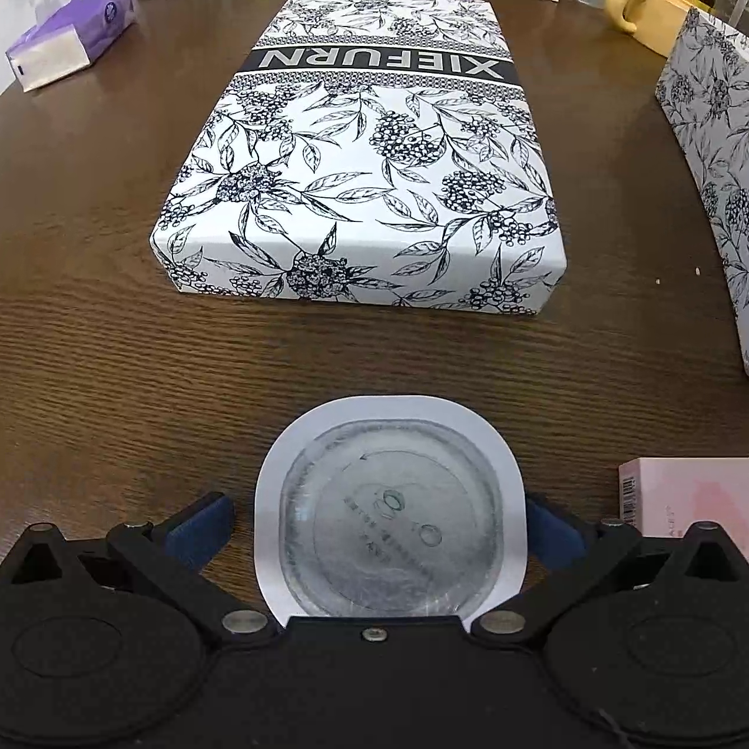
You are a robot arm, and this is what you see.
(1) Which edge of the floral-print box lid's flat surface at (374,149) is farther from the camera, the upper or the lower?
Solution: The upper edge.
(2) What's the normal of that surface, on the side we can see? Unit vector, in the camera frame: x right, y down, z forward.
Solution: (0.01, -0.37, -0.93)
